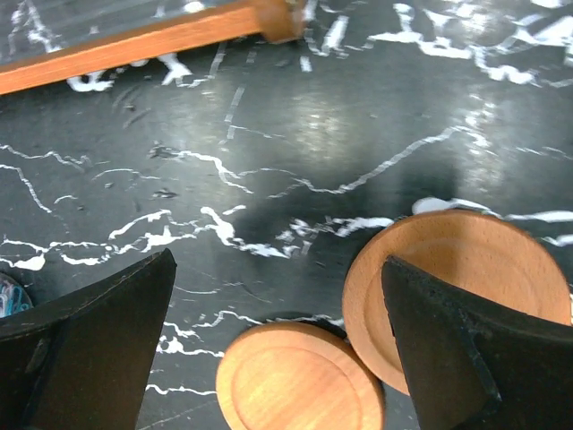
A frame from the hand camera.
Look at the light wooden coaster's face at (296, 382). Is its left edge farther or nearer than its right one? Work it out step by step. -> Normal (right, down, forward): (-0.24, 0.23, -0.94)
Result: Farther
